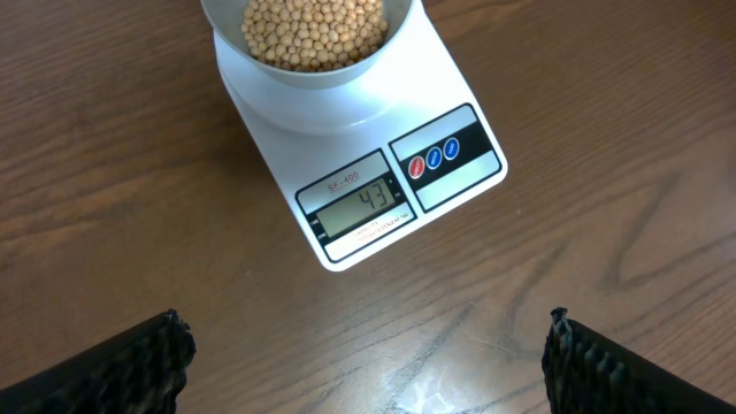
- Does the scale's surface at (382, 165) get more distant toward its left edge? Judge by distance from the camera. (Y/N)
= N
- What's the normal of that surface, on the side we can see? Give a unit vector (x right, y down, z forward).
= (0.12, -0.03, -0.99)
